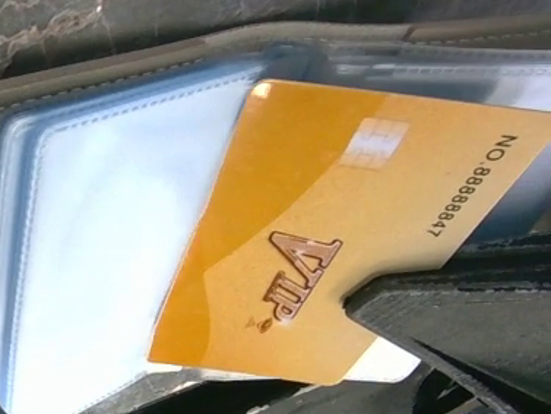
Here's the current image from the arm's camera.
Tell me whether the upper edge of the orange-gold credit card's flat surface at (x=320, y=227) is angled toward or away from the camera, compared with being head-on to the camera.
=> Toward.
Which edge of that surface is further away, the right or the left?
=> Right.
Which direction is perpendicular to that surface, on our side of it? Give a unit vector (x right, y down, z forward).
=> x=0.20, y=0.61, z=-0.76
